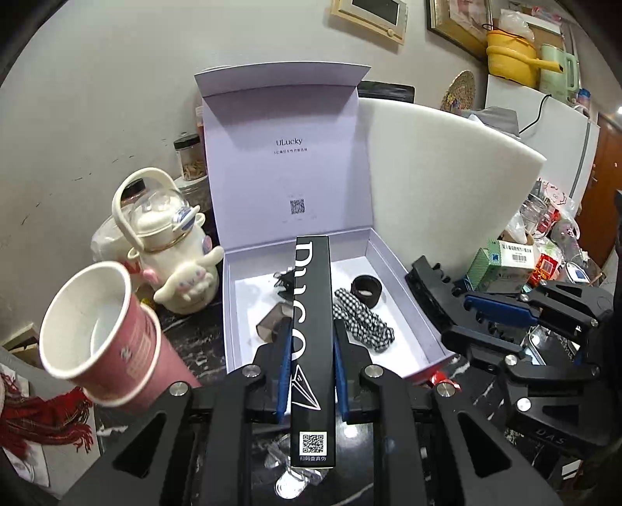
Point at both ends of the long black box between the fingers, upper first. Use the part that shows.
(314, 236) and (311, 467)
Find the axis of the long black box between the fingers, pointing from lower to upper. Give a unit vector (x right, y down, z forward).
x=0.01, y=-0.80, z=0.60
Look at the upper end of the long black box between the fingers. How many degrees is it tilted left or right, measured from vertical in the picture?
Right by 1°.
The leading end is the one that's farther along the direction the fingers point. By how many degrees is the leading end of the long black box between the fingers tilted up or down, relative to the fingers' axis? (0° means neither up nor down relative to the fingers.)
Up by 40°.
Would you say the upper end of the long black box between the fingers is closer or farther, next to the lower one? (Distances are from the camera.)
Farther.
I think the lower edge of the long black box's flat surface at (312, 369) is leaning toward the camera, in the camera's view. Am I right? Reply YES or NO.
YES
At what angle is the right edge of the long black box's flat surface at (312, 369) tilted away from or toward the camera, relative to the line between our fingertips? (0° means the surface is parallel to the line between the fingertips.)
Toward by 1°.
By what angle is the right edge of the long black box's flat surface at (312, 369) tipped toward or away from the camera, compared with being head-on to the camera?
0°.
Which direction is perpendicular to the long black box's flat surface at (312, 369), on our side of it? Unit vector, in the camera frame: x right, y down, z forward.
x=-0.01, y=-0.61, z=-0.79
